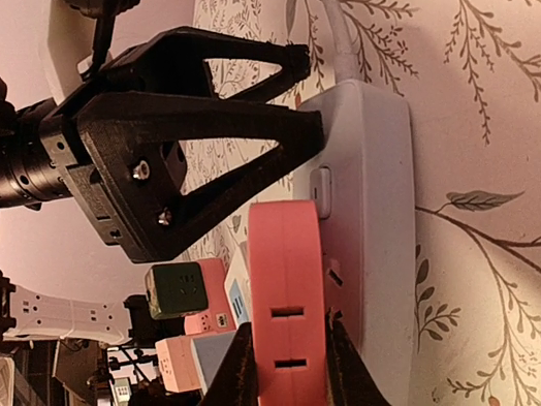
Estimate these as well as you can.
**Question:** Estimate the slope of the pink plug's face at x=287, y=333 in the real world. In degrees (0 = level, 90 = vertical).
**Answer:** 65 degrees

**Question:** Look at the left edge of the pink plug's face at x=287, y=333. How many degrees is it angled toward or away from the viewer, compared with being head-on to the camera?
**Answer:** 0 degrees

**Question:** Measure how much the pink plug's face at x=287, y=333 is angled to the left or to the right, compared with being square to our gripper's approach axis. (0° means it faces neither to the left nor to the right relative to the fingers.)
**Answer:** 0 degrees

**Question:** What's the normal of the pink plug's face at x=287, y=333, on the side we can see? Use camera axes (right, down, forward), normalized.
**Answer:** x=-0.05, y=-0.03, z=-1.00

